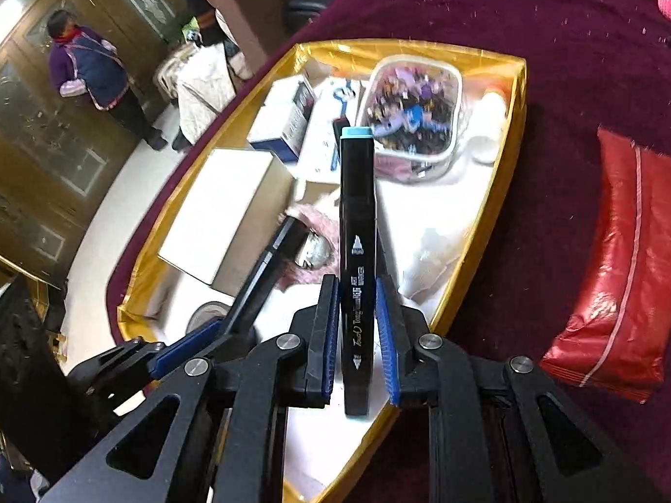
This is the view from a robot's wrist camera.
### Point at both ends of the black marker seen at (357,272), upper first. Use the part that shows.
(357,127) and (357,415)

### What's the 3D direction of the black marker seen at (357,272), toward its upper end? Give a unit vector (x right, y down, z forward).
[-0.01, -0.97, -0.26]

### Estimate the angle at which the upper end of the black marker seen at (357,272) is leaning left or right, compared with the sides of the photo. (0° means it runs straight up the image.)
0 deg.

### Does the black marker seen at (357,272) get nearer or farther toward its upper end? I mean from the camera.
Nearer.

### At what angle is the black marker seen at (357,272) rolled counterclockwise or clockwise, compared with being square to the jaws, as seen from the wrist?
0 deg.

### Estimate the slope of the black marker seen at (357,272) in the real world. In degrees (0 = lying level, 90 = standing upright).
34 deg.

